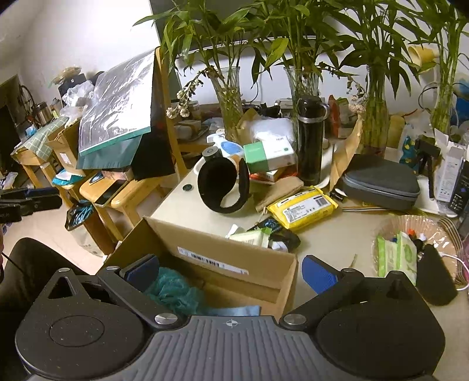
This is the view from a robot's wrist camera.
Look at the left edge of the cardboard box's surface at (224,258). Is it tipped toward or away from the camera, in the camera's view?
Away

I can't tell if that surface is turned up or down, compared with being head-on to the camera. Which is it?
Down

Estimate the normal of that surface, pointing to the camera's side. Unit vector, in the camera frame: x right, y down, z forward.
[-0.42, 0.50, -0.75]

